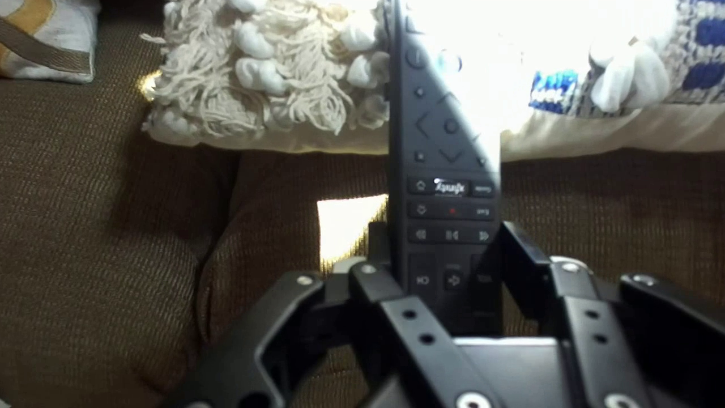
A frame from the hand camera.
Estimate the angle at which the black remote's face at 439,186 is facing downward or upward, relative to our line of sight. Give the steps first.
Normal (right, down, forward): [0.16, -0.09, -0.98]
Result: 8° upward

